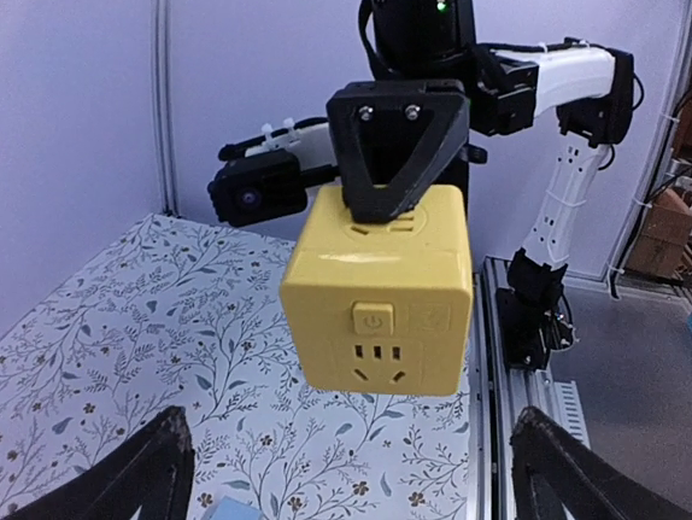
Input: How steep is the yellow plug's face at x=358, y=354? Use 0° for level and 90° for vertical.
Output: 85°.
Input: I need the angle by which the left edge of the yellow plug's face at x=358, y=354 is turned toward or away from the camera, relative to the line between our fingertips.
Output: 9° away.
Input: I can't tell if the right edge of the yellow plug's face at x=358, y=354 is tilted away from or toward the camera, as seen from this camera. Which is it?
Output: Toward.
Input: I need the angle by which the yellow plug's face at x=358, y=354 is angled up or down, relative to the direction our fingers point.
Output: 8° down.
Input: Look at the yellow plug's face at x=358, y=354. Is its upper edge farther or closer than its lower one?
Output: Closer.
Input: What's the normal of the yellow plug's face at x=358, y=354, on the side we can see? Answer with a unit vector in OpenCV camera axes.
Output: [-0.17, 0.61, -0.77]
